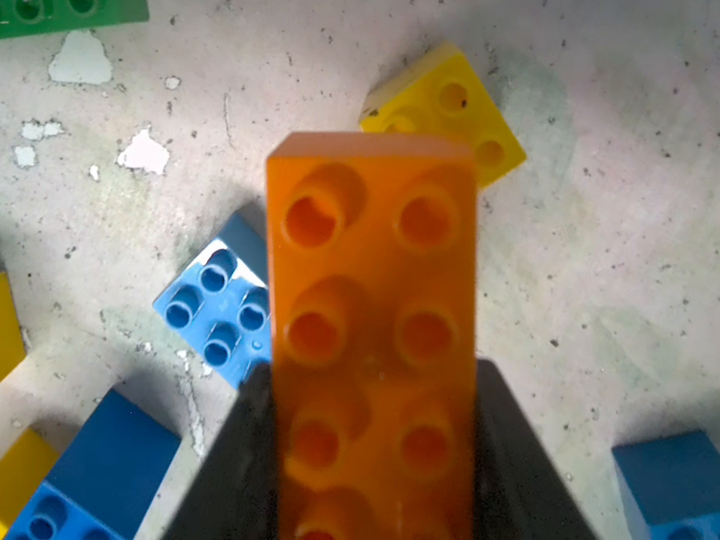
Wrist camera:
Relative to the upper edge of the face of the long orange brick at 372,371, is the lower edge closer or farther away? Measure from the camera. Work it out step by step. Normal (right, down, forward): x=-0.03, y=0.36, z=-0.93
Result: Farther away.
